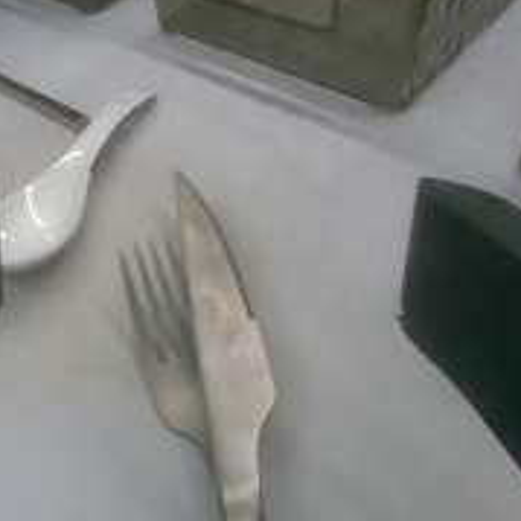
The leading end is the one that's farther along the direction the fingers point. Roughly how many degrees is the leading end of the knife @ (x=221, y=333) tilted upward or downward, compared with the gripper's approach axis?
Up by 24°

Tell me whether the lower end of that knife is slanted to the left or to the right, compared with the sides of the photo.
Right

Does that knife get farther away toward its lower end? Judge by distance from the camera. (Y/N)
N

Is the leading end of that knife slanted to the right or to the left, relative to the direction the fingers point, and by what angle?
Left by 5°

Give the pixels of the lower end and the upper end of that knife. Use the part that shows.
(x=257, y=519) and (x=189, y=170)

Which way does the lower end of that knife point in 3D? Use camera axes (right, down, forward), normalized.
(0.20, 0.77, -0.61)

